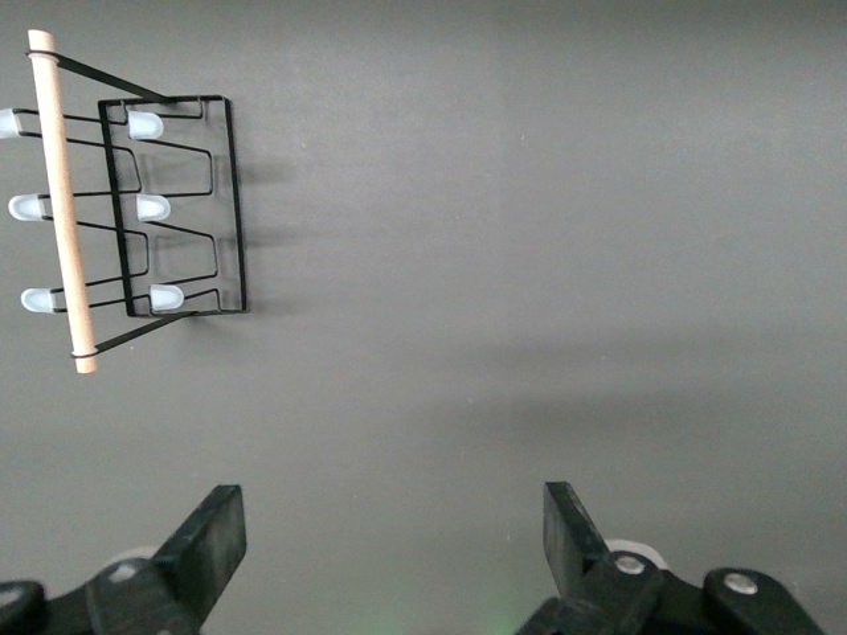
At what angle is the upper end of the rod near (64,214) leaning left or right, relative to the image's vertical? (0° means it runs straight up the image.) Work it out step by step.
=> Ends: upper (37,30); lower (85,373)
Result: 8 degrees left
